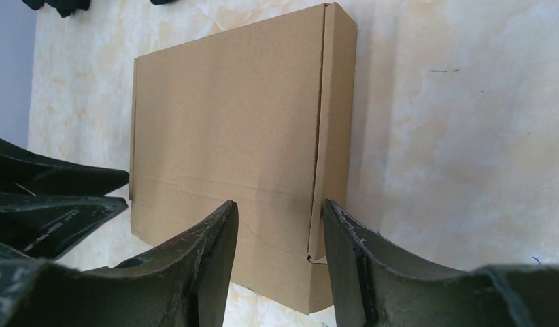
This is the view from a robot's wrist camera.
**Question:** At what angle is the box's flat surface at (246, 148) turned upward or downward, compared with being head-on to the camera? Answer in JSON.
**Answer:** {"direction": "up", "degrees": 3}

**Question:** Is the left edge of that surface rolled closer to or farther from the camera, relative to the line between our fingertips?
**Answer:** Farther

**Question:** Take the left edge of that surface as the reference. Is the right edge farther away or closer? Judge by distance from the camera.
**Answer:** Closer

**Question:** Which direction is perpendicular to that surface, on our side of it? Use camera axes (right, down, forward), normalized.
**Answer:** [-0.63, -0.01, -0.78]

